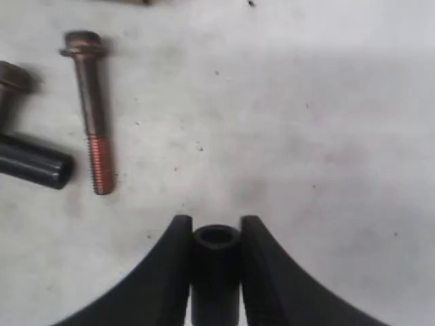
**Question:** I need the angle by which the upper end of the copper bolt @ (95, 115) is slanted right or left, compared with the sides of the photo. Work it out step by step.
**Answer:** Ends: upper (82, 30); lower (106, 194)
Result: 8° left

